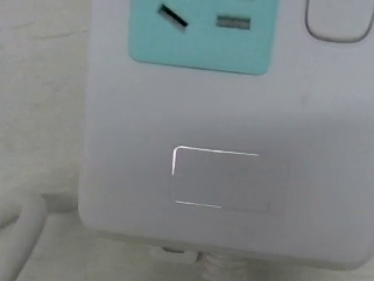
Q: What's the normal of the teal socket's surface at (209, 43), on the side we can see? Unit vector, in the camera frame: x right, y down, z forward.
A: (-0.17, -0.12, -0.98)
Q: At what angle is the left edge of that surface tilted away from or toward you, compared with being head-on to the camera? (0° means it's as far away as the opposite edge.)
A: Away by 7 deg.
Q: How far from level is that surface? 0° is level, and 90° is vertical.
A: 3 deg.
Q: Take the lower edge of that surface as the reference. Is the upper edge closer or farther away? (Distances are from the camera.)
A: Farther away.
